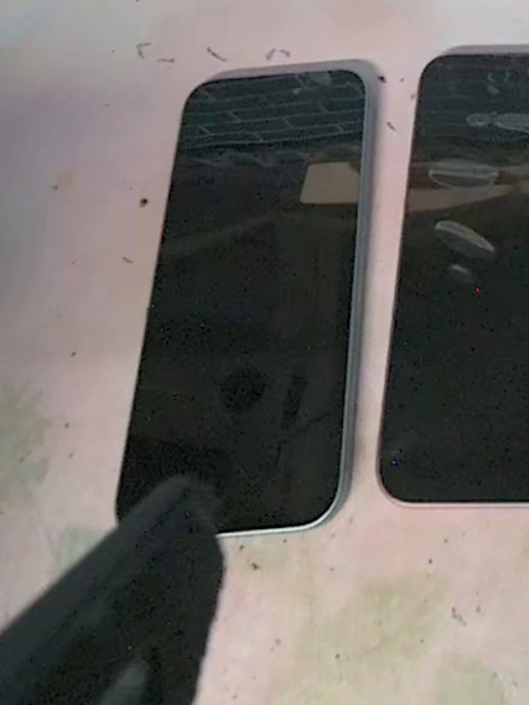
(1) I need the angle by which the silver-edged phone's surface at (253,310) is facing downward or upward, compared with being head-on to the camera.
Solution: Upward by 14 degrees.
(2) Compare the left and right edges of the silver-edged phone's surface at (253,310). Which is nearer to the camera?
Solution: The right edge.
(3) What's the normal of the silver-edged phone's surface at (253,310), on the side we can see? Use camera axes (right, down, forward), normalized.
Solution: (-0.35, -0.18, -0.92)
